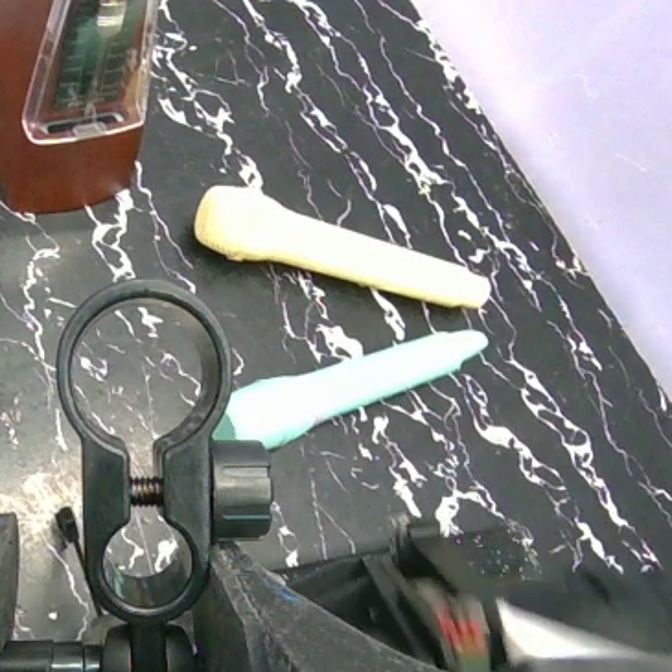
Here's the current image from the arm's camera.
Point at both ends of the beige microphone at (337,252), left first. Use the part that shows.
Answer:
(198,211) and (487,297)
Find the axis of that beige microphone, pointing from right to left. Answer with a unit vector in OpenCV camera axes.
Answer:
(-0.81, -0.22, -0.55)
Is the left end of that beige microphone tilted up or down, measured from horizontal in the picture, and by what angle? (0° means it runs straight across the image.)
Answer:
17 degrees up
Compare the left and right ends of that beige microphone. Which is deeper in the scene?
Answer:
right
